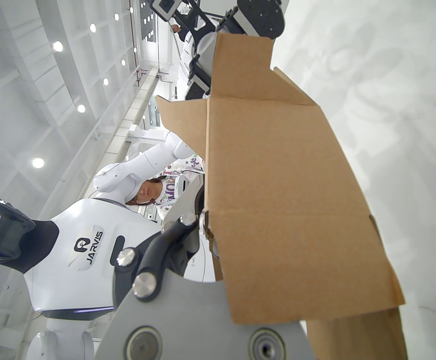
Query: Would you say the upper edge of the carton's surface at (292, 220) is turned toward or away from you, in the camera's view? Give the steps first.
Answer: Normal (right, down, forward): [0.10, -0.50, -0.86]
Result: away from me
